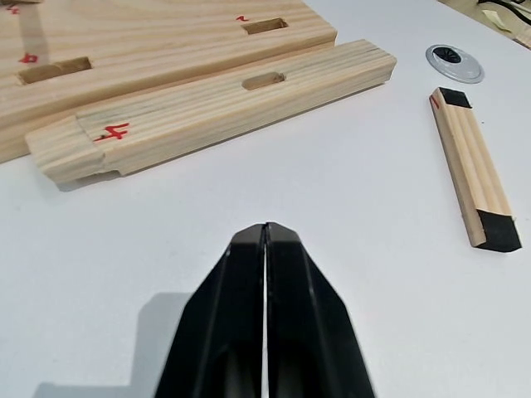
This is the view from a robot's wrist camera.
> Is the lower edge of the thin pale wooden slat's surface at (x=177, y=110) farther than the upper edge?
No
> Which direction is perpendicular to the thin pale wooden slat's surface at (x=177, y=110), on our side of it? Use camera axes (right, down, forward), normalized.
x=0.17, y=-0.44, z=-0.88
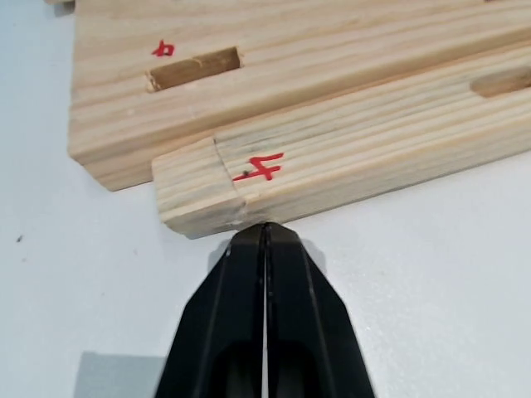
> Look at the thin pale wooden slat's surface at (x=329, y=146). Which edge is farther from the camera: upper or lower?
The upper edge
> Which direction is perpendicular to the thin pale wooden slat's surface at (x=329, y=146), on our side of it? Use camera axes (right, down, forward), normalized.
x=-0.09, y=-0.44, z=-0.90
